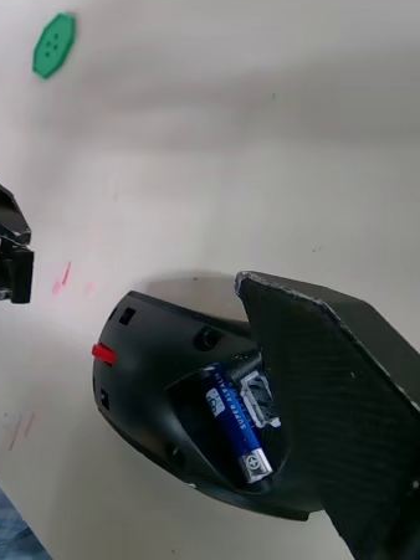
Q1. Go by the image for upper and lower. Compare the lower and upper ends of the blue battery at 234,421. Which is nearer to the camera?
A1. Lower

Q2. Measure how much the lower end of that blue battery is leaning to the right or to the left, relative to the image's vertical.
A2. 26° right

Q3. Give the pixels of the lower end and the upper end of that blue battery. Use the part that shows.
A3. 262,479 and 208,367

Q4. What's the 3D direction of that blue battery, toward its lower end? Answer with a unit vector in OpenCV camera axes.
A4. [0.41, 0.80, -0.43]

